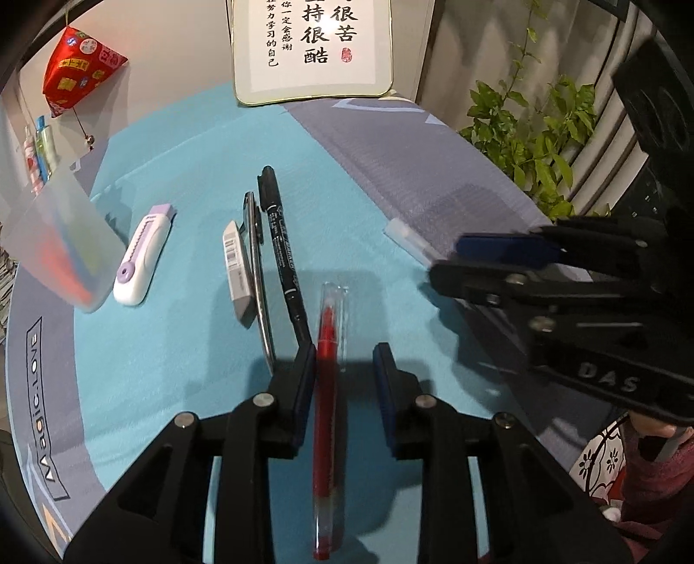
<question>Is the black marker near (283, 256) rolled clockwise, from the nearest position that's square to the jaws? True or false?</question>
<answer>false</answer>
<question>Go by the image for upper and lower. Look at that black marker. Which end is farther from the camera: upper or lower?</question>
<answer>upper</answer>
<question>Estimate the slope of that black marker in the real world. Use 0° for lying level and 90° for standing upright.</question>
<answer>2°</answer>
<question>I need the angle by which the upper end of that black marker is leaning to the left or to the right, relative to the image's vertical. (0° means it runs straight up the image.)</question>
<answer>left by 13°</answer>
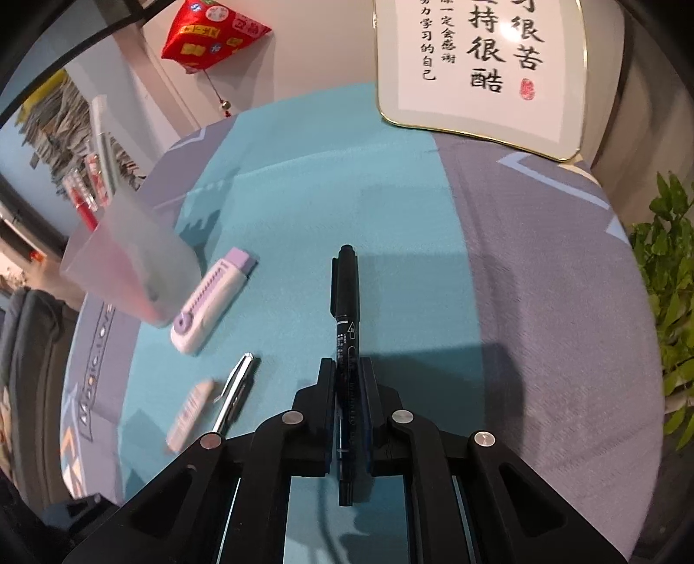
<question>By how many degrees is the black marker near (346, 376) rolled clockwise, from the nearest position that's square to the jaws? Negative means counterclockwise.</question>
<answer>0</answer>
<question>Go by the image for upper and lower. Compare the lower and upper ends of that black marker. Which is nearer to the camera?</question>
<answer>lower</answer>
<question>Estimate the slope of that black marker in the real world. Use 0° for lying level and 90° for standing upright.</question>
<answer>0°</answer>
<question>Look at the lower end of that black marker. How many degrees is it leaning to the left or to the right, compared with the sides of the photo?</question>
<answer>0°</answer>
